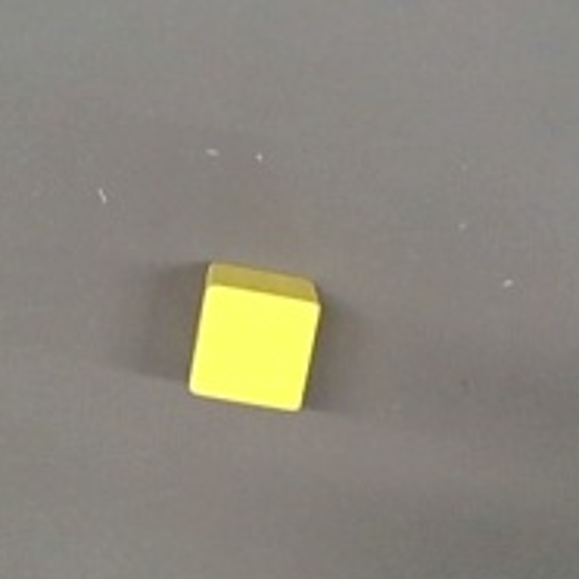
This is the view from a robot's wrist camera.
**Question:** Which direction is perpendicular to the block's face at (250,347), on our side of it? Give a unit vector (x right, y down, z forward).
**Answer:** (0.07, 0.19, -0.98)

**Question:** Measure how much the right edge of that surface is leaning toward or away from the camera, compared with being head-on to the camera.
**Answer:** away from the camera by 2 deg

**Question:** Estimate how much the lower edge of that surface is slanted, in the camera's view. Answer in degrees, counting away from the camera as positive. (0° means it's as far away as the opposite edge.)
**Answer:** 14

